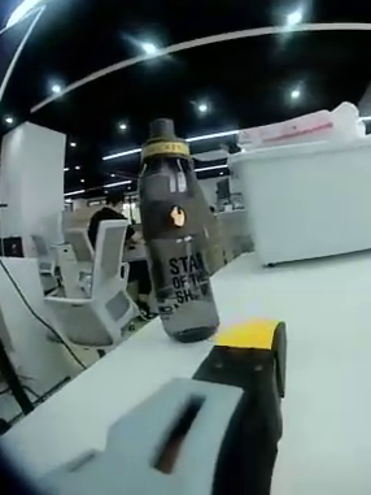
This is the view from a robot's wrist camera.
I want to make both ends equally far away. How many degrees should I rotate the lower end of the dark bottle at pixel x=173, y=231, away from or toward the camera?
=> Turn it away from the camera by 4 deg.
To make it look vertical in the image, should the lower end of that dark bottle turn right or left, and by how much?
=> Turn it left by 7 deg.
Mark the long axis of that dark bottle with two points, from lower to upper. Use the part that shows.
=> x=196, y=340 and x=168, y=119
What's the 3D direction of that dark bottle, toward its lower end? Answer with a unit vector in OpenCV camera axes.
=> x=0.14, y=0.99, z=0.00
